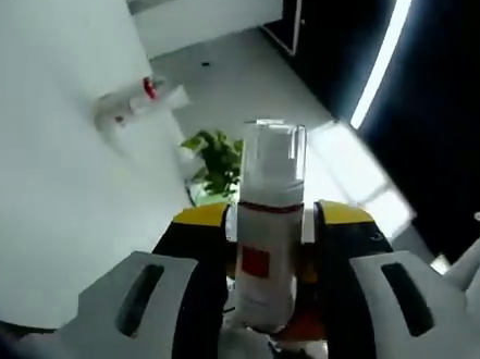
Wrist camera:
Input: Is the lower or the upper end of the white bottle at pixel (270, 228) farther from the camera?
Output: the lower end
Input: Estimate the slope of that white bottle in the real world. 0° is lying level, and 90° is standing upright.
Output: 28°
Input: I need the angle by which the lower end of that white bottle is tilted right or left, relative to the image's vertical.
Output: 4° left
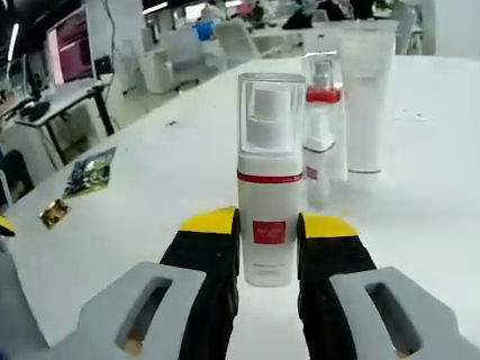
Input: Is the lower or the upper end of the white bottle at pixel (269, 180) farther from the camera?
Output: the lower end
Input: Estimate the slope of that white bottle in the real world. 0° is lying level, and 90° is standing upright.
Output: 75°
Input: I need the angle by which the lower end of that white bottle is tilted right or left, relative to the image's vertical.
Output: 1° left
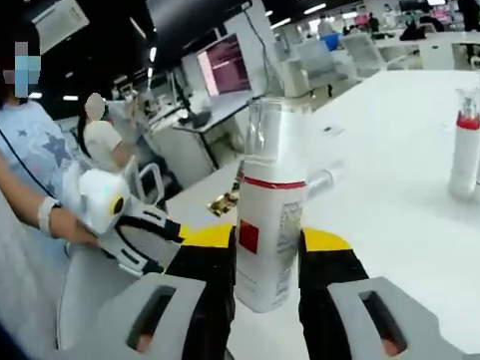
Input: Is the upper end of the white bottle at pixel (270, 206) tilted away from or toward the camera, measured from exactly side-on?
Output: toward the camera
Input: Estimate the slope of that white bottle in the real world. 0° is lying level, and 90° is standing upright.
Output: 61°
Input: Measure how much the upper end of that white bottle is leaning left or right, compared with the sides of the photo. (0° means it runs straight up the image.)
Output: 6° right
